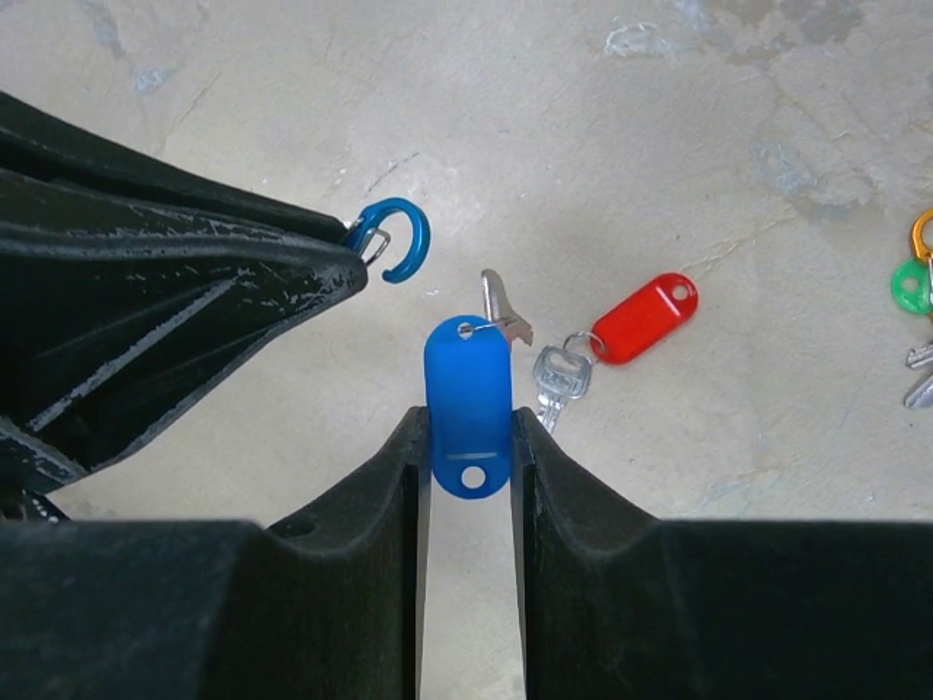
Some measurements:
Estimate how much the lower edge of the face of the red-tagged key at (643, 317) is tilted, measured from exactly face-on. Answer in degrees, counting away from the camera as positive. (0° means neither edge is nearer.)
-3
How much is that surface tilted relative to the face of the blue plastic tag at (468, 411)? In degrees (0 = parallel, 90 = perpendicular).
20 degrees.
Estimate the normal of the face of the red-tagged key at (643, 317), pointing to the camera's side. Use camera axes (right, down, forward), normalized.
[-0.29, 0.00, -0.96]
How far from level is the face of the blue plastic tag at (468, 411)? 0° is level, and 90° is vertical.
18 degrees.
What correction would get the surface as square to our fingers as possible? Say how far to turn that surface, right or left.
Turn it 3 degrees left.
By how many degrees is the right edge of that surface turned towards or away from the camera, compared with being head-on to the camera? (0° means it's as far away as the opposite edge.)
1 degree away.
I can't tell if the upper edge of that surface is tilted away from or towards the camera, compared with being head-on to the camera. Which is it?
Towards.
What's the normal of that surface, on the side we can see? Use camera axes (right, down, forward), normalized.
[0.02, 0.15, -0.99]
